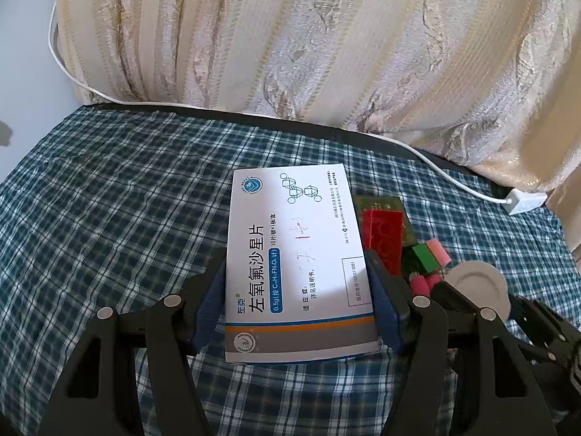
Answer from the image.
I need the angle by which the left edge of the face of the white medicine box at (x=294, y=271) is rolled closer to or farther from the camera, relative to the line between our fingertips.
Farther by 1 deg.

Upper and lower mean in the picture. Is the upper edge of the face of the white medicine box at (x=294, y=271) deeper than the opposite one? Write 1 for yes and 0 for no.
1

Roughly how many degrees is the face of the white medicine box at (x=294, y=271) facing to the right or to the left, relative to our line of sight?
Left by 1 deg.

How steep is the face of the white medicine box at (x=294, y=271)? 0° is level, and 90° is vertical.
13 deg.

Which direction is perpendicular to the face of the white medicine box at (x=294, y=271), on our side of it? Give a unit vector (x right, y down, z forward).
[-0.02, -0.50, -0.87]

